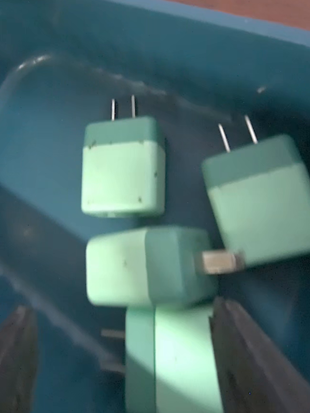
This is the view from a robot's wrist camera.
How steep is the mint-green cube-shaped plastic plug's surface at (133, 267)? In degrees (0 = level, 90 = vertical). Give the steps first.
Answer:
Normal (right, down, forward): [-0.33, -0.05, -0.94]
Up: [-0.24, -0.20, -0.95]
Result: 10 degrees.
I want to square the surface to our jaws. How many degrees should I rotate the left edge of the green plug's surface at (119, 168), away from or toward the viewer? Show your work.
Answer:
Normal (right, down, forward): [-0.28, -0.17, -0.95]
Line between the fingertips: [0.99, 0.00, 0.12]
Result: Turn it toward the viewer by 23 degrees.
